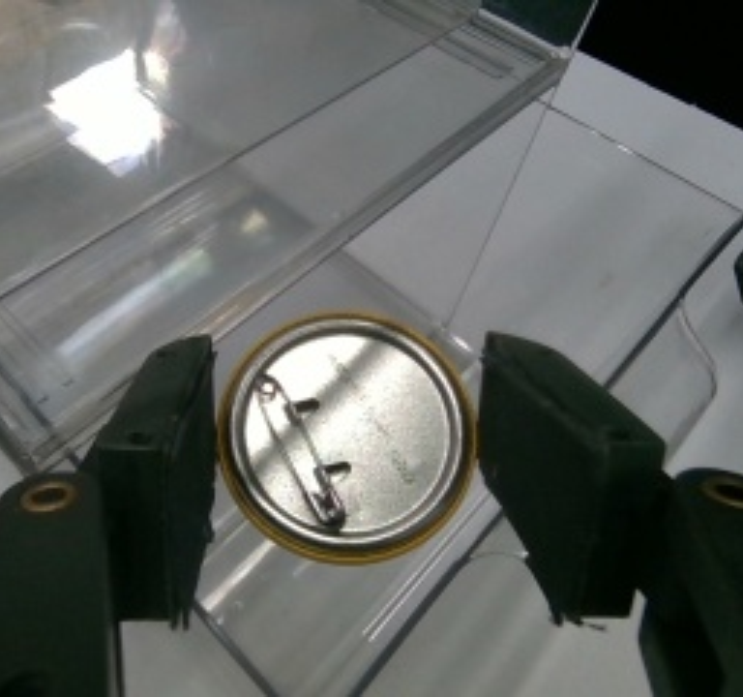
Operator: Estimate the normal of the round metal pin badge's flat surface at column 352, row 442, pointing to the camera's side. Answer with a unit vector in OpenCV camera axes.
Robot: x=0.14, y=-0.37, z=-0.92
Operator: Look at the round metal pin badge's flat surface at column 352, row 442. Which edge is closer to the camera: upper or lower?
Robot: The lower edge.
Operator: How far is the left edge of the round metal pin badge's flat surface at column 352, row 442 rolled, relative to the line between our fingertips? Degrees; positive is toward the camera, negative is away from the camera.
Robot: 1
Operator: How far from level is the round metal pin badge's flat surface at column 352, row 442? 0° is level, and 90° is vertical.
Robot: 12 degrees.
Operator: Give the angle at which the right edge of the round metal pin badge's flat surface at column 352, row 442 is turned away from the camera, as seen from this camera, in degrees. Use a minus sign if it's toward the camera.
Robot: 7
